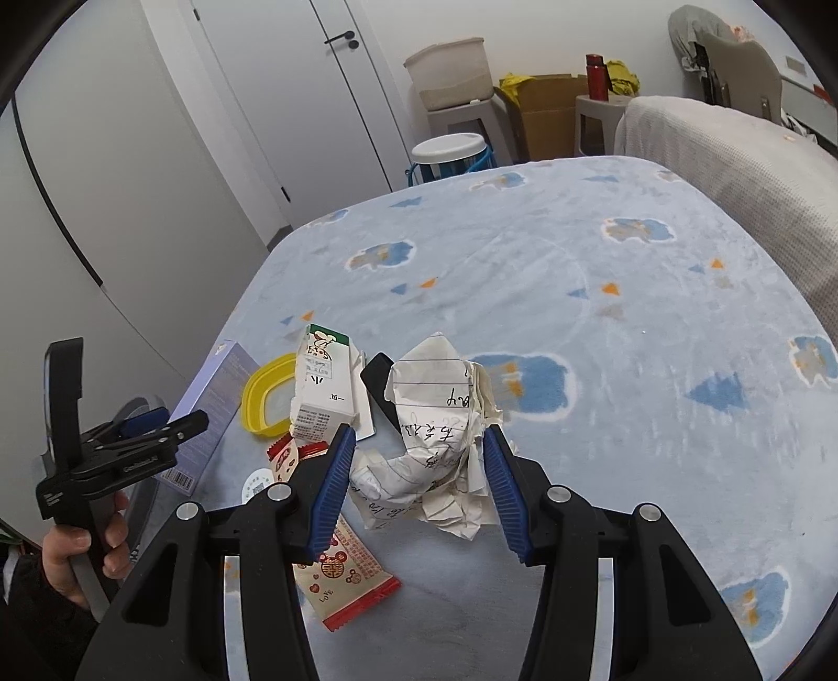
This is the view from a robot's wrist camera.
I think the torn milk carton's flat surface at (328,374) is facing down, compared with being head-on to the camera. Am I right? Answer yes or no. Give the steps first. Normal (right, down, forward): (0.53, -0.70, -0.47)
Result: no
